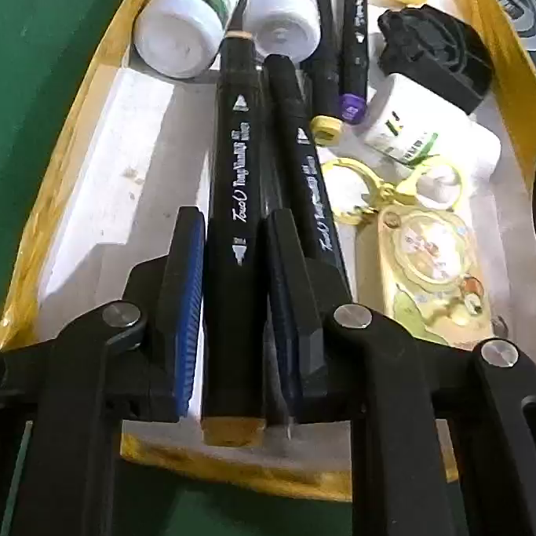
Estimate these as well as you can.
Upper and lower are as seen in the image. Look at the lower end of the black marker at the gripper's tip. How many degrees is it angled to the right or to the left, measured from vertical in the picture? 1° left
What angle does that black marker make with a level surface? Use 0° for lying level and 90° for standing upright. 2°
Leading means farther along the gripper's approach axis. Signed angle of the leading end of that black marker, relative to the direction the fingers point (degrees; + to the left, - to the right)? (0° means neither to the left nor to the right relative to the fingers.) -2
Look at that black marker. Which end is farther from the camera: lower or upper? upper
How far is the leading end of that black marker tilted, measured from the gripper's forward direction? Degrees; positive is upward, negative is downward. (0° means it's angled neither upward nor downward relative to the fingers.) 32
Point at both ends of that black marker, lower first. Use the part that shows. (x=233, y=446) and (x=239, y=31)
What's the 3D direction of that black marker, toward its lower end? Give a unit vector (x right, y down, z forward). x=0.02, y=0.93, z=-0.37
